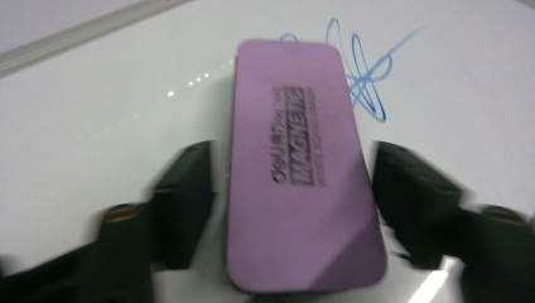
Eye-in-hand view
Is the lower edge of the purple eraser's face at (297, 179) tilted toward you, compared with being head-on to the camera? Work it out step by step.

Normal (right, down, forward): [0.08, -0.48, -0.87]
Result: yep

